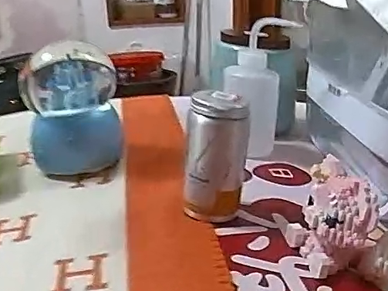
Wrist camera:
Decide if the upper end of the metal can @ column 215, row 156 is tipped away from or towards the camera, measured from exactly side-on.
towards the camera
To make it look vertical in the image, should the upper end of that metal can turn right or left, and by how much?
turn it 5° left
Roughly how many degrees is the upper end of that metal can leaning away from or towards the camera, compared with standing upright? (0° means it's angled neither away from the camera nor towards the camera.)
6° away from the camera
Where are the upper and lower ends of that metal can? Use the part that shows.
column 221, row 90 and column 209, row 221
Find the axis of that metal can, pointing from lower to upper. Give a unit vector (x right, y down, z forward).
[0.08, -0.96, -0.28]
